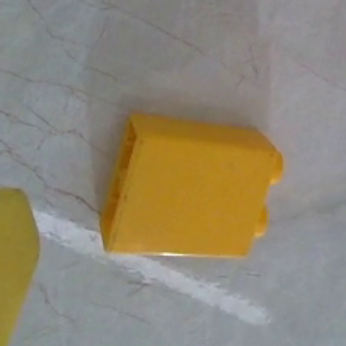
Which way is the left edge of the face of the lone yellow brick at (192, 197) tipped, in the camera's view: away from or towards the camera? Towards.
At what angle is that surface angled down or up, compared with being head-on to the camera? Down by 27 degrees.
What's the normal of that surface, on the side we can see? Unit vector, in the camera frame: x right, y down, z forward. [0.20, 0.41, -0.89]
